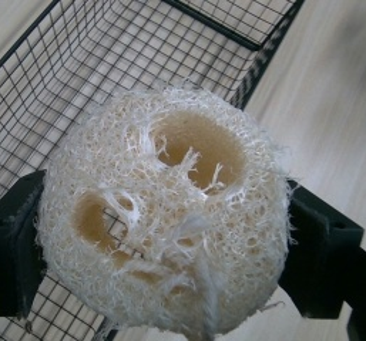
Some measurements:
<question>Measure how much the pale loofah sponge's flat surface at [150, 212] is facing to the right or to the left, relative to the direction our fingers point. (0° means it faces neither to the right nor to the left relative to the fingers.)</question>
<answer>Left by 5 degrees</answer>
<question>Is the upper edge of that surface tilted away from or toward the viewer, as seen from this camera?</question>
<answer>Away</answer>
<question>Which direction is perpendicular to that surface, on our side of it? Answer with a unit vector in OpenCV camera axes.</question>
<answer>x=0.11, y=-0.32, z=-0.94</answer>
